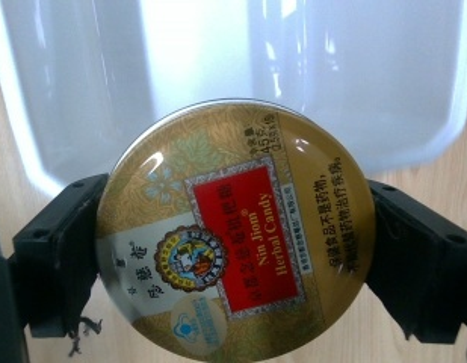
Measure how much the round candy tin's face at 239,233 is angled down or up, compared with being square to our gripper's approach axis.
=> Up by 6 deg
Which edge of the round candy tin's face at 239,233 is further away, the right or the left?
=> The right edge
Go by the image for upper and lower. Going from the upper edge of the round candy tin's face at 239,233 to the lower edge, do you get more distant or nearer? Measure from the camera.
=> More distant
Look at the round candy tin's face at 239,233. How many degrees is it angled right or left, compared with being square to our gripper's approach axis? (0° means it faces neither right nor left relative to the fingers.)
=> 0 deg
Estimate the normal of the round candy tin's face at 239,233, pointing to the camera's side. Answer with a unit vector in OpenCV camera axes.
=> (0.12, 0.21, -0.97)
